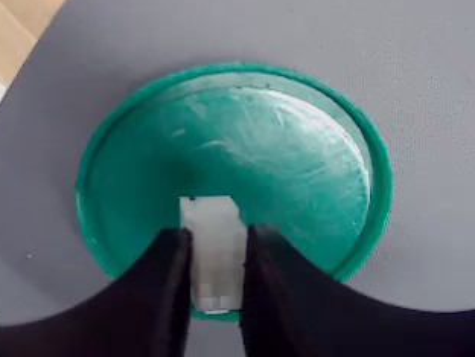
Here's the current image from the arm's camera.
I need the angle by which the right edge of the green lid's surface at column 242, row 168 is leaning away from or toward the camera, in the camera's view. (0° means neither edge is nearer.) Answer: Away from the camera by 1 deg.
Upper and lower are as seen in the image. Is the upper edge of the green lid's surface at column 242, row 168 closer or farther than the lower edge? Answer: Closer.
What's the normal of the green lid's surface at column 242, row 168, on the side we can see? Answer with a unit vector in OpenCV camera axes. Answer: (0.00, 0.35, -0.94)
